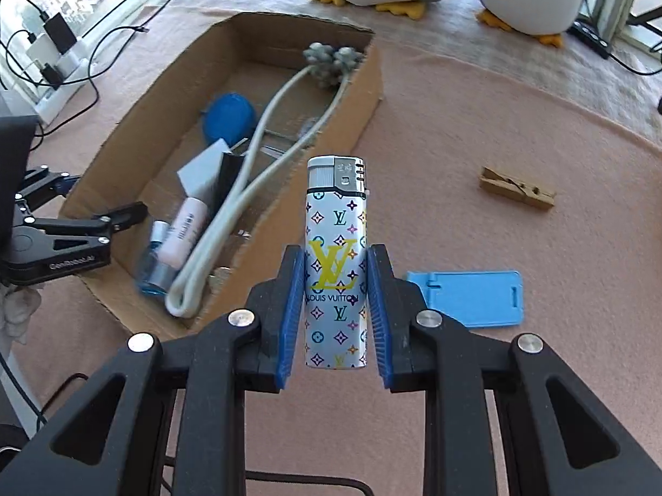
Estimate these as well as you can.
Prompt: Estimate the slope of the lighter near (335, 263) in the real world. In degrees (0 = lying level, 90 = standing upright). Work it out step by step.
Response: Ends: lower (332, 369); upper (337, 155)
Axis, upper to lower (right, down, forward): [-0.02, 1.00, -0.04]
Up: [-0.16, -0.31, -0.94]
Result: 16 degrees.

